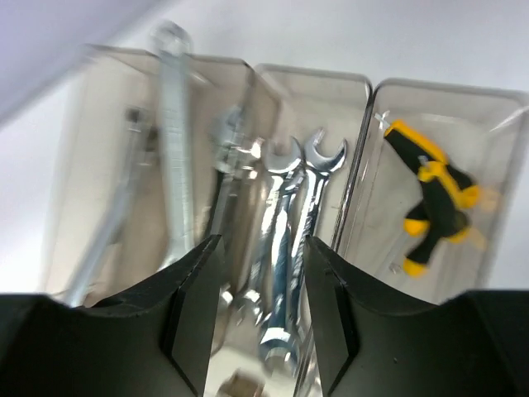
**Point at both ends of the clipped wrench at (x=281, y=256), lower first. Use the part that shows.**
(x=274, y=374) and (x=287, y=150)

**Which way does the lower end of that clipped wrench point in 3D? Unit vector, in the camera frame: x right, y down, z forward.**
[-0.06, 1.00, -0.04]

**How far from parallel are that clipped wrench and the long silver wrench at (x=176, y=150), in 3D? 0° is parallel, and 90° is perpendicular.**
20 degrees

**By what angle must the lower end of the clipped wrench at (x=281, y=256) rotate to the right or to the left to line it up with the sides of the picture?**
Turn it to the right by 3 degrees

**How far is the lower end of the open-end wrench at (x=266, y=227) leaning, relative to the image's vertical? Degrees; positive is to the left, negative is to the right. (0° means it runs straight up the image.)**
13

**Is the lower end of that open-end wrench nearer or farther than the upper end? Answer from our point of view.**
Farther

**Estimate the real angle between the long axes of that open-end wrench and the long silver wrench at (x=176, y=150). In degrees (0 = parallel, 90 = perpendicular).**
16 degrees

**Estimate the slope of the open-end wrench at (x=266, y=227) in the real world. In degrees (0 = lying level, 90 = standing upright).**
1 degree

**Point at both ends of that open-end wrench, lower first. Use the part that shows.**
(x=245, y=322) and (x=287, y=137)

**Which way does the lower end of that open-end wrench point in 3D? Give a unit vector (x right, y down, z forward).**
[-0.22, 0.97, 0.08]

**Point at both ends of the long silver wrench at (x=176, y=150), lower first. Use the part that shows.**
(x=182, y=267) and (x=171, y=22)

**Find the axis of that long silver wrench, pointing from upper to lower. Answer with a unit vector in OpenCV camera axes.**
[-0.03, 0.95, 0.30]

